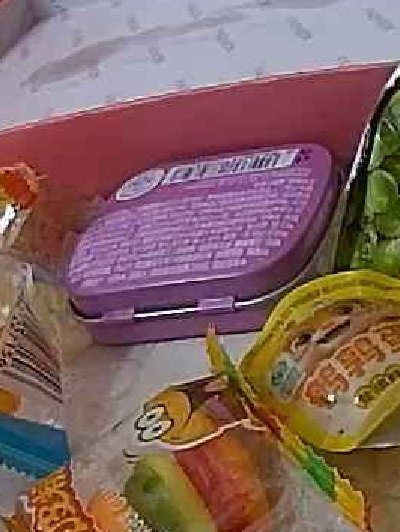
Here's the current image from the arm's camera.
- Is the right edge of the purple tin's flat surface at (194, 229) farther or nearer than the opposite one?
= Nearer.
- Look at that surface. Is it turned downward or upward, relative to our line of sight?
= Upward.
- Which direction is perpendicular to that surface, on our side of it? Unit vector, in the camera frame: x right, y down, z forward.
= (-0.34, -0.73, -0.59)
